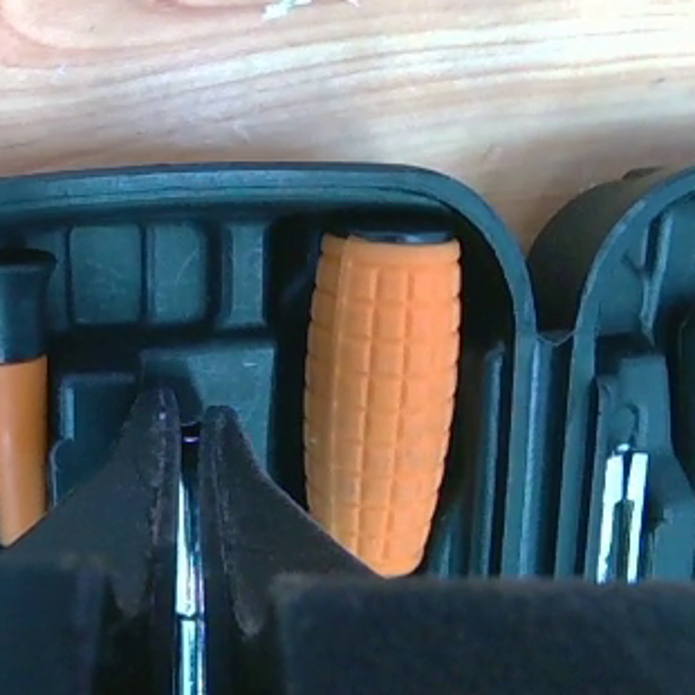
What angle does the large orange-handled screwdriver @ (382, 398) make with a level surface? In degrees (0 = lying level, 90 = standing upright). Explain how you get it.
Ends: upper (395, 229); lower (368, 572)
Axis, lower to upper (right, down, forward): [0.07, -0.97, -0.24]
Up: [0.39, 0.27, -0.88]
Result: 1 deg
